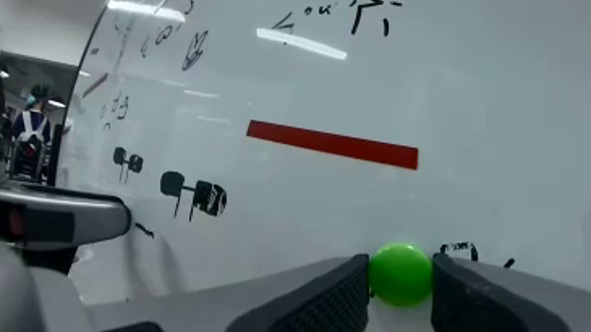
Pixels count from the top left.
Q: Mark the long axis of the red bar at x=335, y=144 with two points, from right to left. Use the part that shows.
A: x=418, y=159 and x=248, y=128
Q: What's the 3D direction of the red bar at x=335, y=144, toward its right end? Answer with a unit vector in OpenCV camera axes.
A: (0.80, 0.20, -0.56)
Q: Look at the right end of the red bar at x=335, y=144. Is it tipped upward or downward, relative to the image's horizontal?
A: down
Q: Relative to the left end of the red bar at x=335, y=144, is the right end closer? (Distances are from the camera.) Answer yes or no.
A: yes
